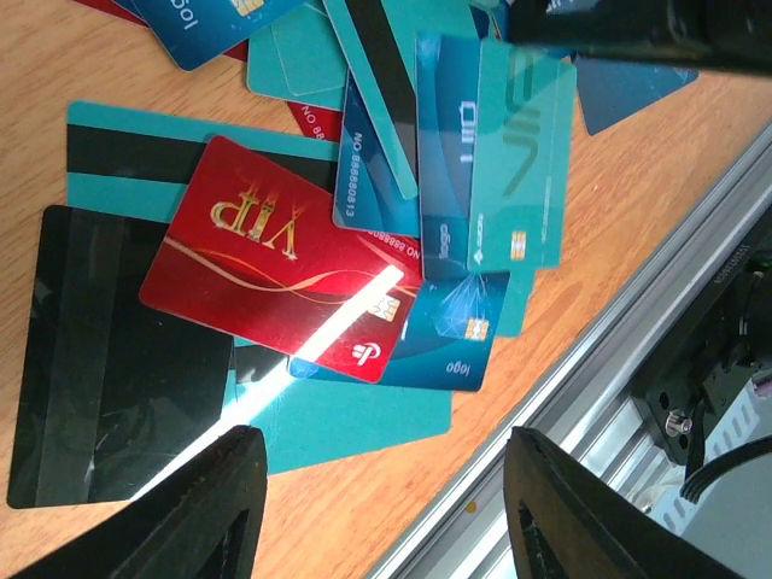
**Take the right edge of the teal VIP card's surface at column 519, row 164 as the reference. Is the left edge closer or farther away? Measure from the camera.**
closer

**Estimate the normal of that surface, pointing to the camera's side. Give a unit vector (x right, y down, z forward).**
[0.51, 0.18, -0.84]

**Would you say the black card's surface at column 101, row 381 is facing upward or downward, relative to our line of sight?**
down

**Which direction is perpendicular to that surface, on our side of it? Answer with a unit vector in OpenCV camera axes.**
[0.46, 0.16, -0.88]

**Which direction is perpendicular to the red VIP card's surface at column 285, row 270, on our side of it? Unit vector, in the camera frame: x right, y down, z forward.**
[0.45, 0.15, -0.88]

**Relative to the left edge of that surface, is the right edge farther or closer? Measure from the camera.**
farther

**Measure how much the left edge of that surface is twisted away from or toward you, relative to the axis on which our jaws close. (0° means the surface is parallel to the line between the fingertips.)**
27° toward

